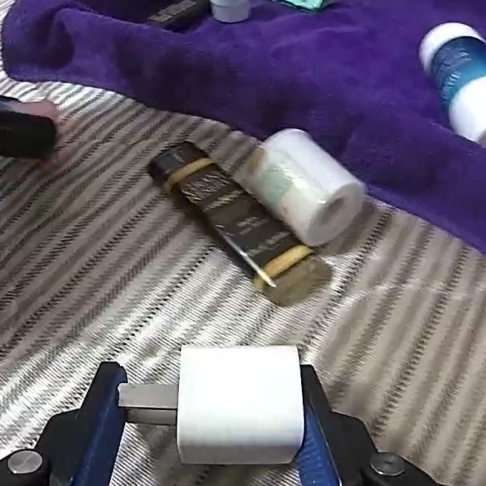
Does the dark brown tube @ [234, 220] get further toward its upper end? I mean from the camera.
yes
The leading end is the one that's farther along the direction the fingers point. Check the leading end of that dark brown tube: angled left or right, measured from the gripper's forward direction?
left
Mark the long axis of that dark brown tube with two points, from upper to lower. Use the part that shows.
[162, 148] and [304, 293]
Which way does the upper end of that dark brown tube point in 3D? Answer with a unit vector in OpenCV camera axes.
(-0.59, -0.62, 0.52)
